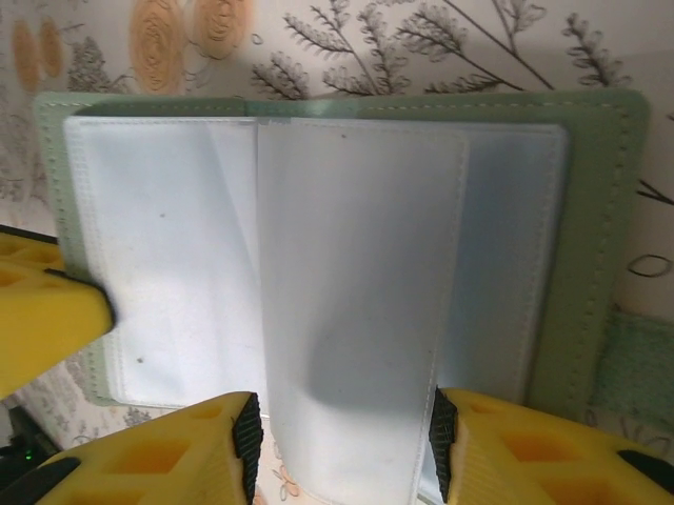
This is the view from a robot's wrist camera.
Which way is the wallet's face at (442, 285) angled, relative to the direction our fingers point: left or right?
left
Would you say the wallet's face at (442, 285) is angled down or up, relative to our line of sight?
down
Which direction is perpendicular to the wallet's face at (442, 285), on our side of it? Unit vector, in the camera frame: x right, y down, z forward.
x=-0.20, y=0.29, z=-0.94
